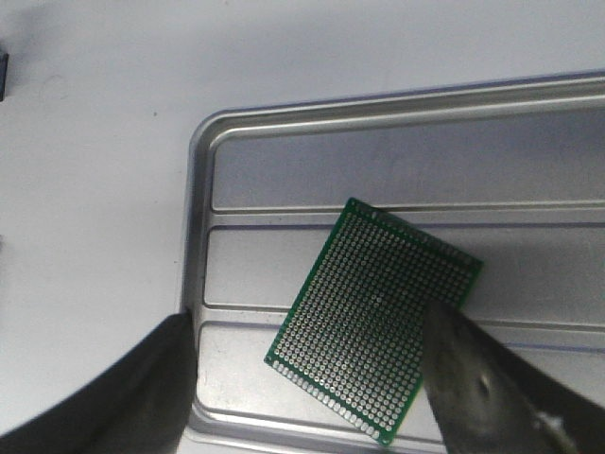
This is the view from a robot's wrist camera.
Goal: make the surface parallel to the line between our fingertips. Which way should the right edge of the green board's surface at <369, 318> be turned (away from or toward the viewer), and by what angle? turn it away from the viewer by 18 degrees
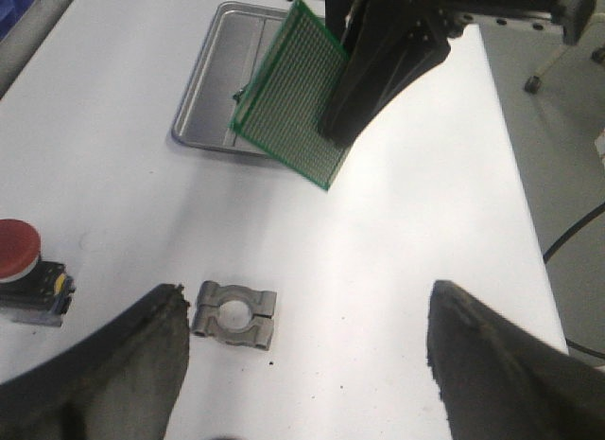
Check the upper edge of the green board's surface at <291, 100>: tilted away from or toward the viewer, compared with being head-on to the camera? toward the viewer
